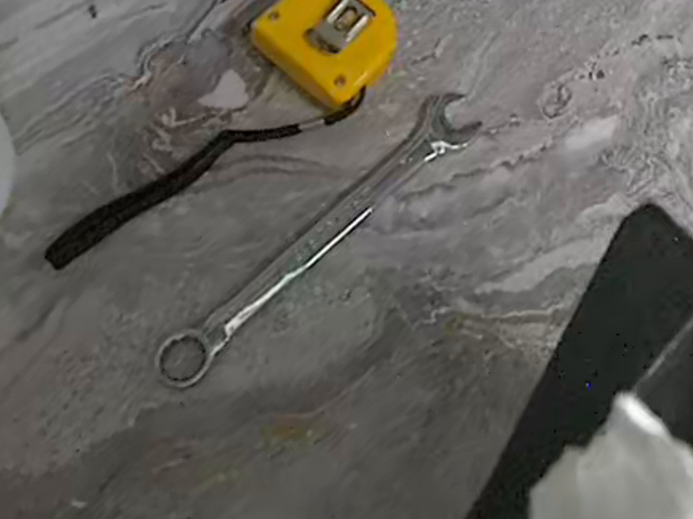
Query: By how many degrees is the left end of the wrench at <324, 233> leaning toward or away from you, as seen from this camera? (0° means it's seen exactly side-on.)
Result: 16 degrees toward me
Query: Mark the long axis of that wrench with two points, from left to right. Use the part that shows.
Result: <163, 380> and <466, 104>
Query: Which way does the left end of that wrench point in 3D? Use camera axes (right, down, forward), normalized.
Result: [-0.71, 0.65, -0.26]
